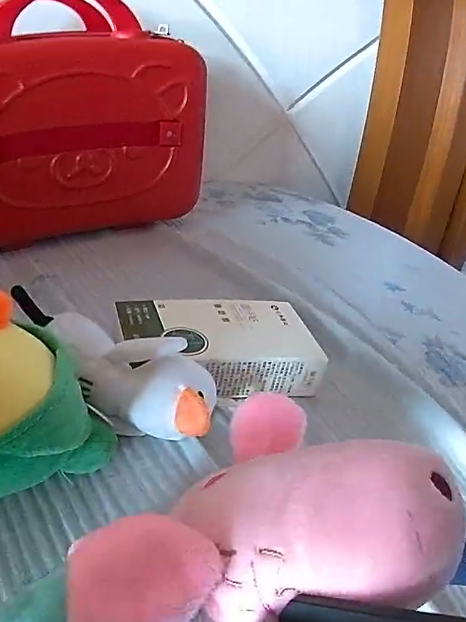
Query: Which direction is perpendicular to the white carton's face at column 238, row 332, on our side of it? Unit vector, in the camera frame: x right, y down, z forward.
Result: [0.18, -0.84, -0.51]
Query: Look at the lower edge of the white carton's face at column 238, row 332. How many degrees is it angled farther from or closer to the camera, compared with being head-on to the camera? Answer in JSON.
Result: {"direction": "closer", "degrees": 56}
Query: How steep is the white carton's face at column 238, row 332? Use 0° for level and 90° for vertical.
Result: 1 degree
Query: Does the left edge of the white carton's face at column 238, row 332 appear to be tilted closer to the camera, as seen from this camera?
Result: yes
